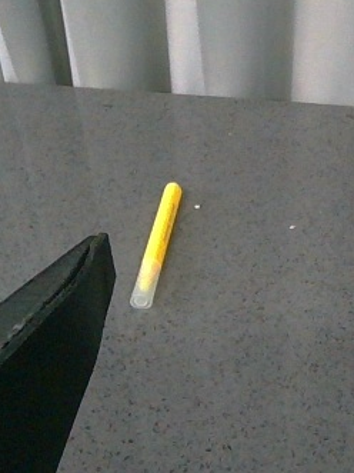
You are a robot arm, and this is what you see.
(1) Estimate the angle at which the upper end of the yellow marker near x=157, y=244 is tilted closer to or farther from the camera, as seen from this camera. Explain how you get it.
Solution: Ends: upper x=175, y=183; lower x=139, y=308
Axis, lower to upper (right, down, forward): x=0.17, y=-0.70, z=0.69
Result: 43 degrees farther
